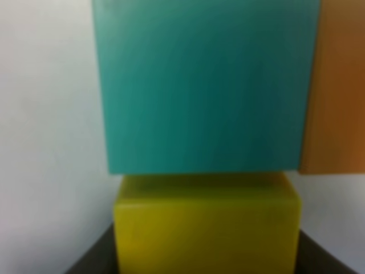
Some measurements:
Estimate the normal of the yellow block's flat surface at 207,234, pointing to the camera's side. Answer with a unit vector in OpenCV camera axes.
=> [0.02, 0.36, -0.93]
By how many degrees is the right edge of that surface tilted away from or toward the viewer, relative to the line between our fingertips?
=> Away from the viewer by 1 deg
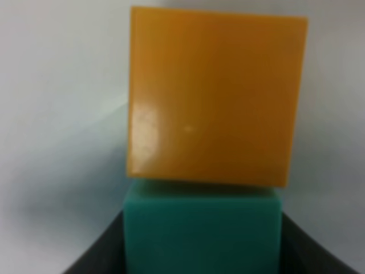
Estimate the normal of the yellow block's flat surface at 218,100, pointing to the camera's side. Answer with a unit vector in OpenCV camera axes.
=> [-0.04, 0.16, -0.99]
